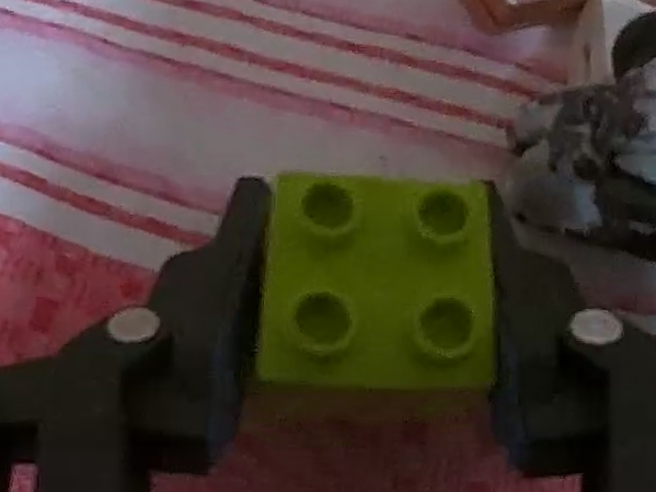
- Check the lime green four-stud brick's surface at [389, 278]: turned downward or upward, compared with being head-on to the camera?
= up
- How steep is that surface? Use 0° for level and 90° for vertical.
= 8°
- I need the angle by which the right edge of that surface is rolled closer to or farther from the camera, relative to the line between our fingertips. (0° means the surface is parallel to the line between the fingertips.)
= 1° farther
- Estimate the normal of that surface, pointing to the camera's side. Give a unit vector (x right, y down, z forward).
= [-0.02, -0.34, -0.94]
